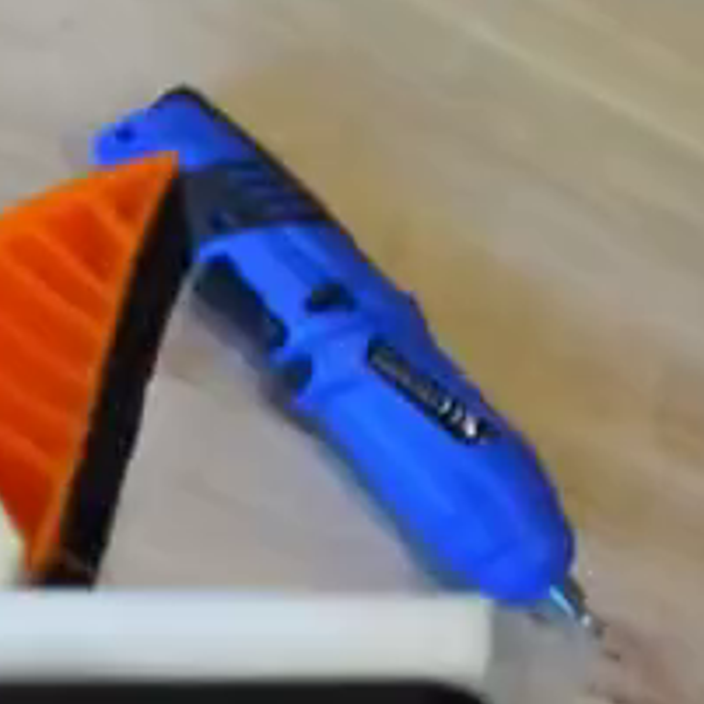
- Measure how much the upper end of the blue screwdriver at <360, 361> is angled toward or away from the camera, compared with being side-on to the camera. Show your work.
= Ends: upper <150, 95>; lower <581, 642>
Axis, lower to upper (right, down, forward): [-0.62, -0.78, 0.04]
Result: away by 2 degrees
